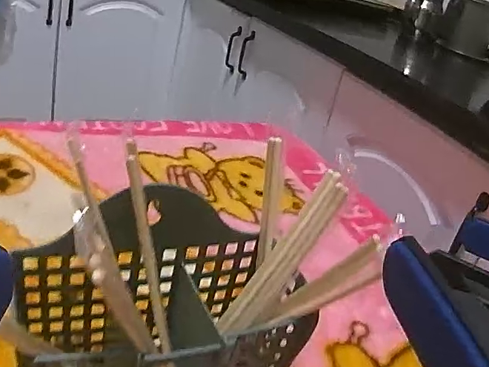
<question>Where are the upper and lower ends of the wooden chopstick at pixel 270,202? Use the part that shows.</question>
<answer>277,136 and 262,267</answer>
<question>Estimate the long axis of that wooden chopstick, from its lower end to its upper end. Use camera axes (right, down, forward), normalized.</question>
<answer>x=0.10, y=-0.98, z=-0.18</answer>
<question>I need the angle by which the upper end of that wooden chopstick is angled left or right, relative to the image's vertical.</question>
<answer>Right by 7 deg.</answer>
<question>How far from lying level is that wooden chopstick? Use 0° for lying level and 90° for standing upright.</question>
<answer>69 deg.</answer>
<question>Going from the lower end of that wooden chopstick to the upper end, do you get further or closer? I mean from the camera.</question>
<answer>Closer.</answer>
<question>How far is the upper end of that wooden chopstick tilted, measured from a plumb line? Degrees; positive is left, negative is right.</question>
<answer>11</answer>
